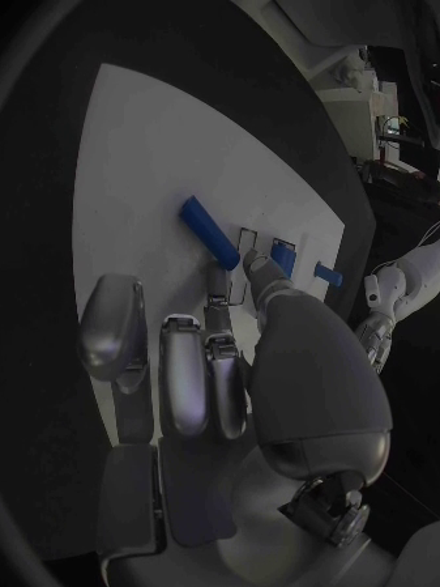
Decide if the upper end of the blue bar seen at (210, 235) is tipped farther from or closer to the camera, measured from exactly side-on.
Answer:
Closer.
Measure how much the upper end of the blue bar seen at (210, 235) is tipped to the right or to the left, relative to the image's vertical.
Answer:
38° left.
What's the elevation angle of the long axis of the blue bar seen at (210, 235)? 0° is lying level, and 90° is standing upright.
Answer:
1°.
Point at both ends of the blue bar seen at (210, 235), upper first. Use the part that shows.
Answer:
(185, 203) and (235, 266)
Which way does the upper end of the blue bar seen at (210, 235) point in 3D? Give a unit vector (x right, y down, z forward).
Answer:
(-0.61, -0.49, -0.63)
